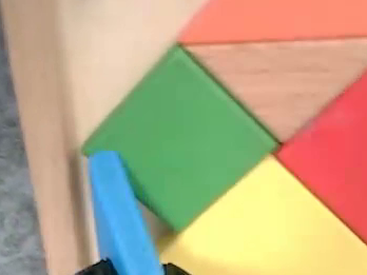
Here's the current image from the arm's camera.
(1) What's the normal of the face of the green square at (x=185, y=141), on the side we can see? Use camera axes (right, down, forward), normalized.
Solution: (0.01, 0.34, -0.94)
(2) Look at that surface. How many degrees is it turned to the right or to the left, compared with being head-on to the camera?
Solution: to the right by 1 deg
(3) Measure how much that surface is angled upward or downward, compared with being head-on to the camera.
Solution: downward by 20 deg
